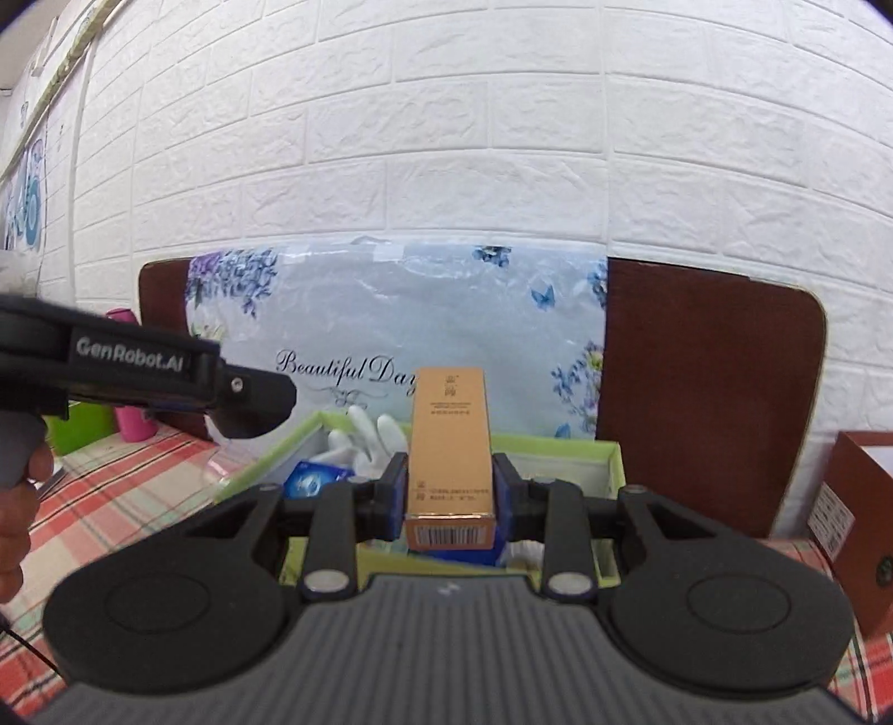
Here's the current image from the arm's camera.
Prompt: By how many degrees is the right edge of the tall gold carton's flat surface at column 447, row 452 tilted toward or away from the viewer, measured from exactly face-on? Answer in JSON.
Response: {"direction": "toward", "degrees": 2}

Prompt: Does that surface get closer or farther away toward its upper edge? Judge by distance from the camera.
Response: farther away

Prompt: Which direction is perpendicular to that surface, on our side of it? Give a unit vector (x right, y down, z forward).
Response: (-0.03, -0.78, -0.63)

